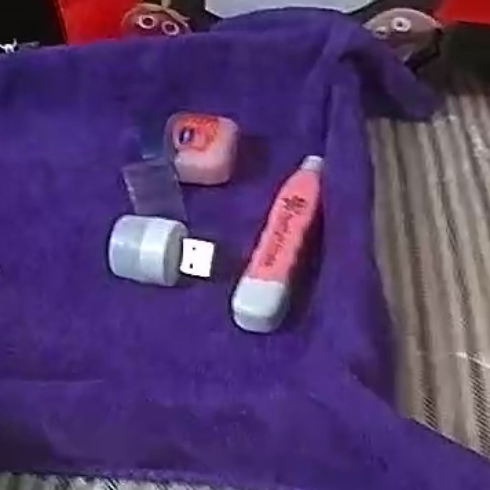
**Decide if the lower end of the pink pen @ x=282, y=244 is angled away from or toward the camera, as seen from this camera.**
toward

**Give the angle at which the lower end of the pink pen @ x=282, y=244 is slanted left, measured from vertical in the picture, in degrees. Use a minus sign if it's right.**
21

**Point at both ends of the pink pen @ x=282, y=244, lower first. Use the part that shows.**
x=249, y=331 and x=315, y=156

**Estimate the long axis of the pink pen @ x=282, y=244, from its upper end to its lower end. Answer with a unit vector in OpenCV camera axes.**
(-0.28, 0.65, -0.71)

